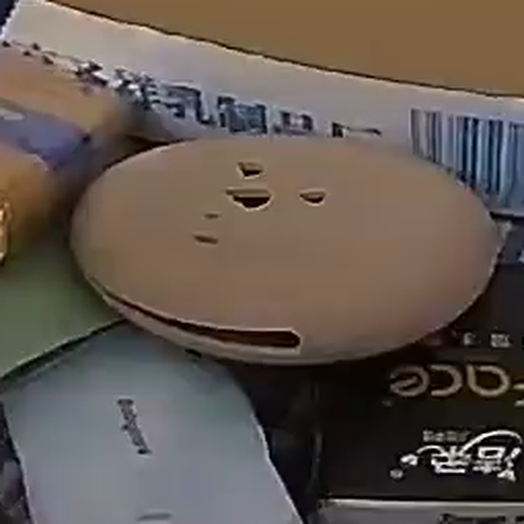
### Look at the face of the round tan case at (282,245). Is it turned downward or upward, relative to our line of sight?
upward

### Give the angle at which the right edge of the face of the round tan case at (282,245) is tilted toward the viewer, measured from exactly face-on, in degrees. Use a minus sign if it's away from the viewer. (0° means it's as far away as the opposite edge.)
3

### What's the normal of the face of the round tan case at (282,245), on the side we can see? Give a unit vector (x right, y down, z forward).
[-0.03, -0.82, -0.57]

